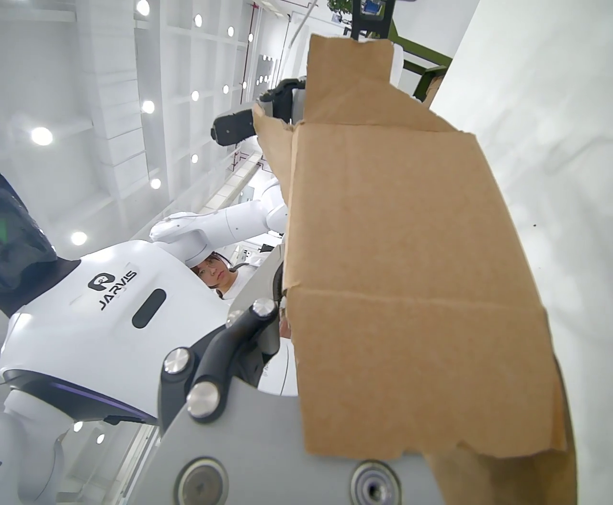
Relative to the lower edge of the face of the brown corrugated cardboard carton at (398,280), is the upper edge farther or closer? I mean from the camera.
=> Farther
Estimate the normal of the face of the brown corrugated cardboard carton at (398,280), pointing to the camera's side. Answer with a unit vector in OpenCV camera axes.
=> [0.01, -0.44, -0.90]
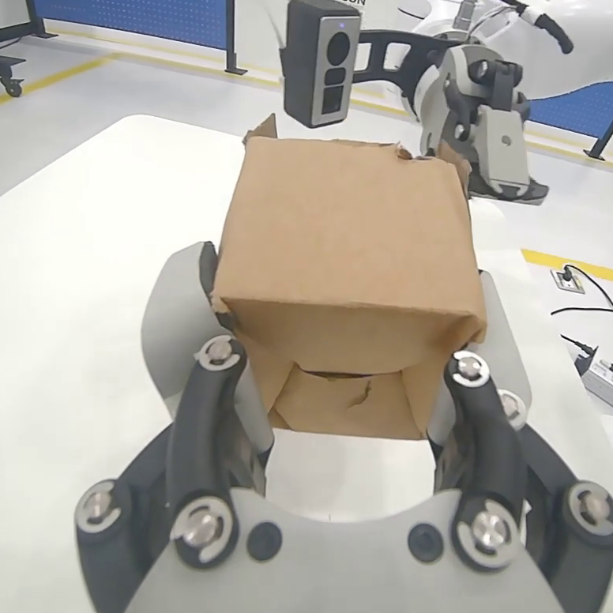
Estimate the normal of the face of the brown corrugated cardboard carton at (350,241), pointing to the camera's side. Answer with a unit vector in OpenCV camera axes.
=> [-0.05, -0.50, -0.86]
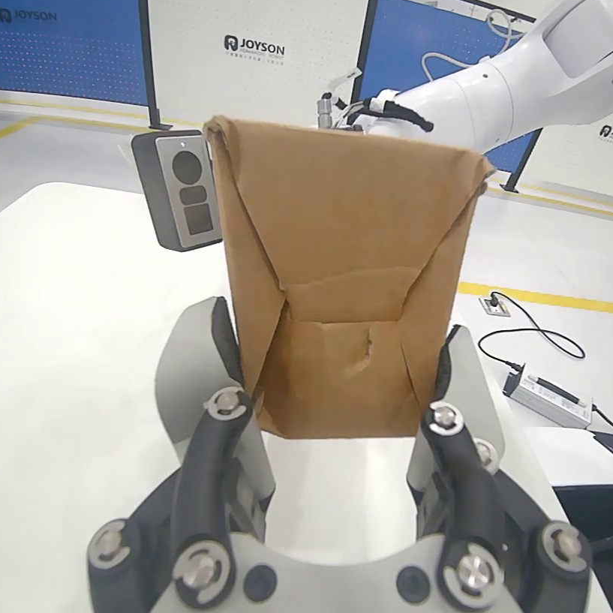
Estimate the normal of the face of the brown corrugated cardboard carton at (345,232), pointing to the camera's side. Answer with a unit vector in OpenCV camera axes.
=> [-0.01, 0.43, -0.90]
